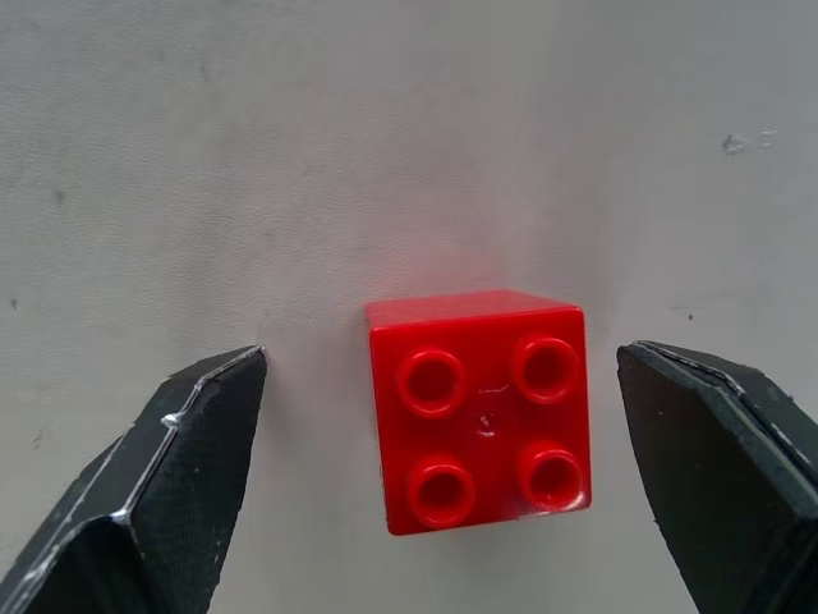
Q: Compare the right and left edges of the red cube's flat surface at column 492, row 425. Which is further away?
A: the right edge
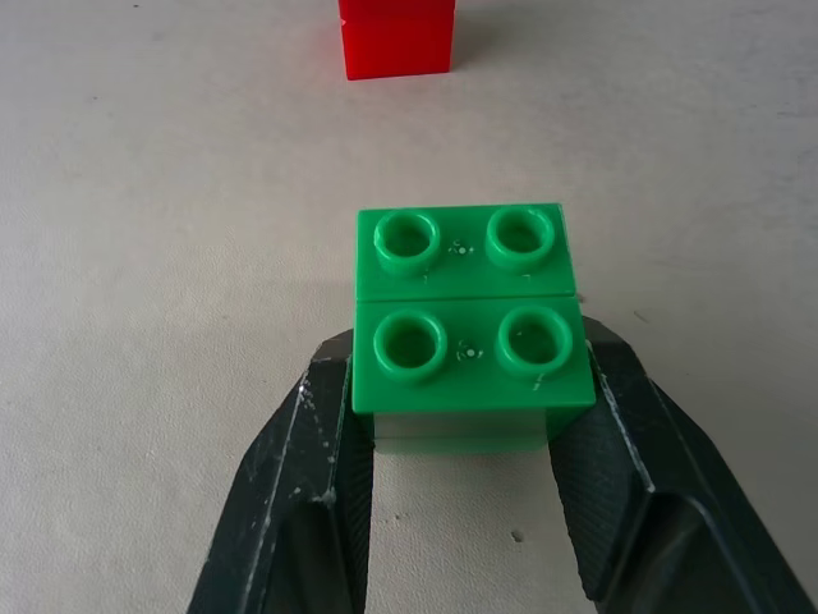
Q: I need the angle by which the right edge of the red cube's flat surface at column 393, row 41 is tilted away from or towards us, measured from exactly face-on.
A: away from us by 6 deg
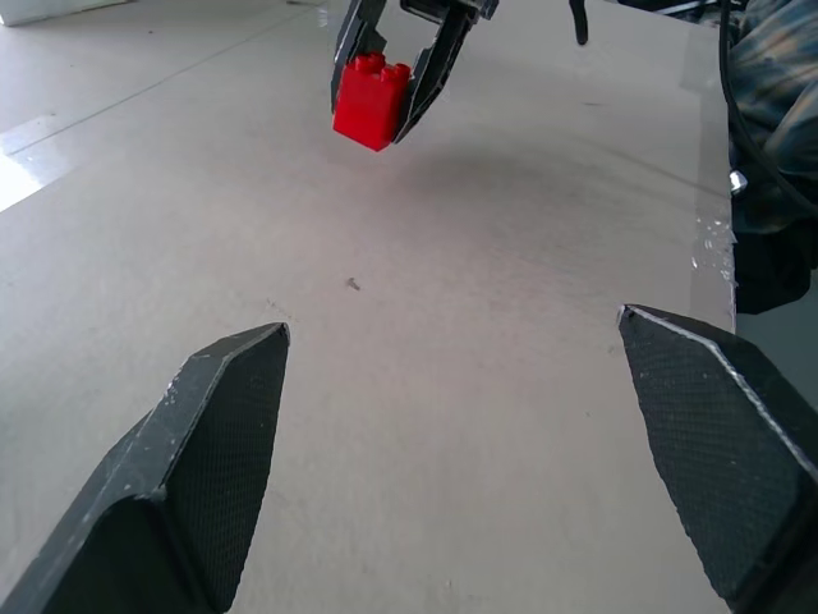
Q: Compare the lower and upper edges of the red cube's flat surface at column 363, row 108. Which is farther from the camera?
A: the lower edge
